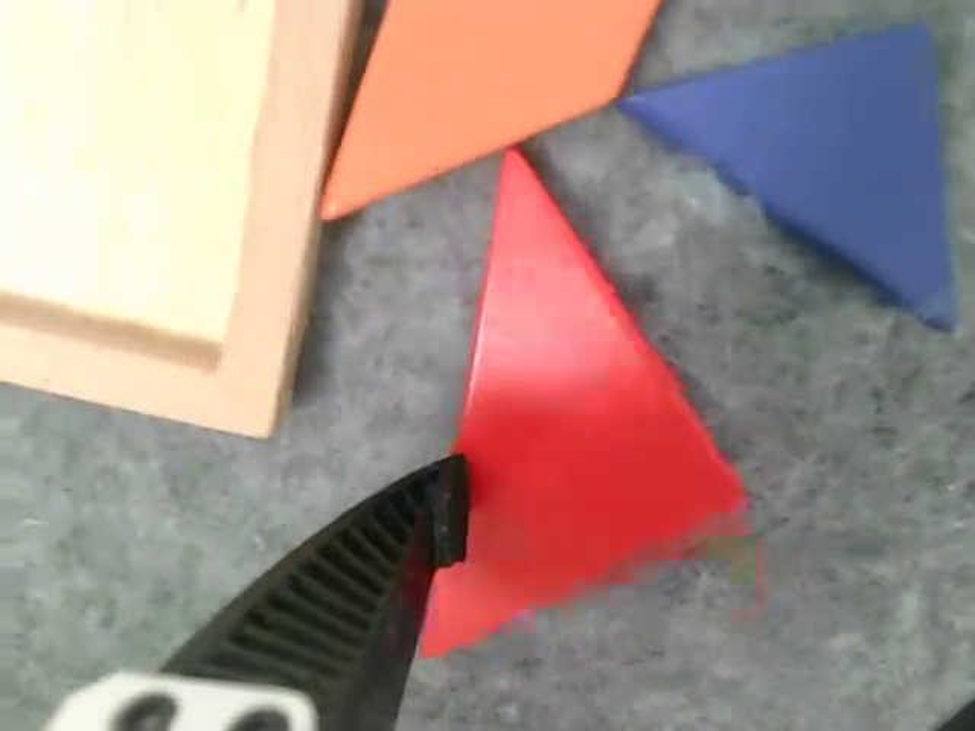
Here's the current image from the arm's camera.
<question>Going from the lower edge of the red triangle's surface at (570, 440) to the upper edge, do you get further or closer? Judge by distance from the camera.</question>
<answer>closer</answer>
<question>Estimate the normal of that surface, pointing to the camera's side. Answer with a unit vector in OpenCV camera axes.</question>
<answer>x=-0.05, y=0.31, z=-0.95</answer>
